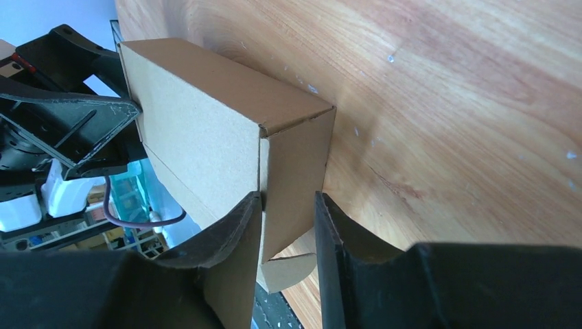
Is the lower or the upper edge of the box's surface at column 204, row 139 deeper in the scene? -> the lower edge
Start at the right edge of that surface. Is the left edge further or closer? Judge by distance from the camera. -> further
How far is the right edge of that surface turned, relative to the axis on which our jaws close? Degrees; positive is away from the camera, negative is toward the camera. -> -45
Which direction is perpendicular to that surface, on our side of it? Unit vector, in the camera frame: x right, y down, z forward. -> (-0.71, 0.33, -0.62)
